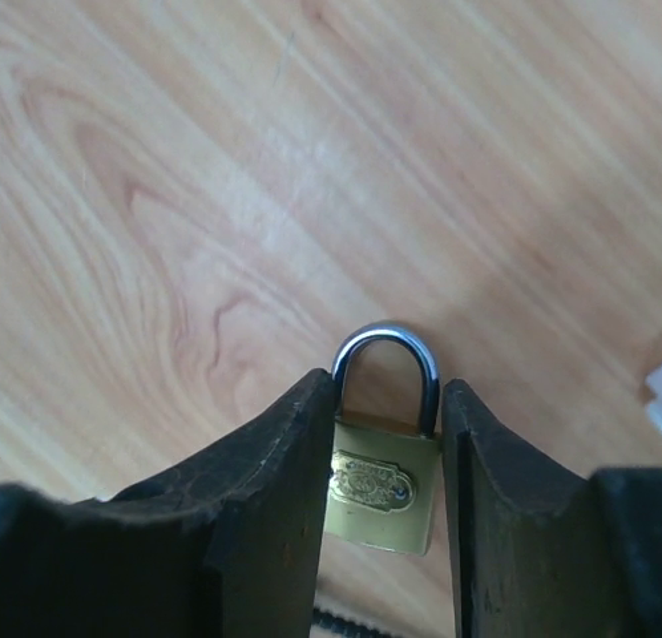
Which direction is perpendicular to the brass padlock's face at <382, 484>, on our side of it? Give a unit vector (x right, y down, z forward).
(-0.21, 0.20, -0.96)
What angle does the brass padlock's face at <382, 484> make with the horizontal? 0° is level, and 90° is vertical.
2°
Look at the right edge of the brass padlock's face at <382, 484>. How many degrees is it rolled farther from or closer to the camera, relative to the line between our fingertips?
4° closer
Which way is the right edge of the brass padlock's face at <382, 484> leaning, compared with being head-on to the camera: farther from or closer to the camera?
Closer
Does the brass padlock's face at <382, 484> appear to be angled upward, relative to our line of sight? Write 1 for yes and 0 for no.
0
